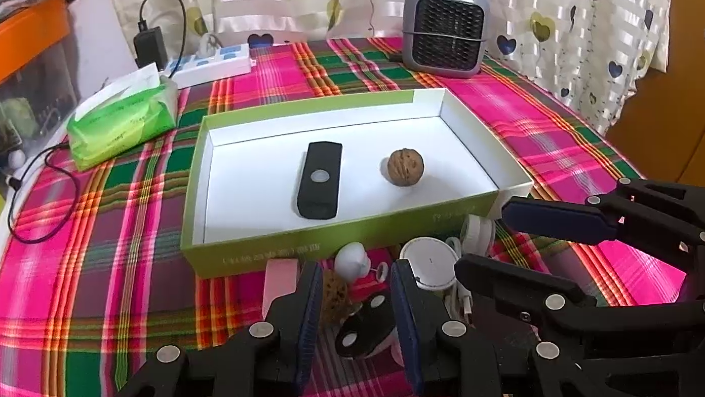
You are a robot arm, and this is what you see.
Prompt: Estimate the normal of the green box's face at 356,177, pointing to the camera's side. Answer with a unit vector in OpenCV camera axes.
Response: (0.03, -0.69, -0.72)

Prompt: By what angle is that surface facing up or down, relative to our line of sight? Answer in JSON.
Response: {"direction": "up", "degrees": 47}

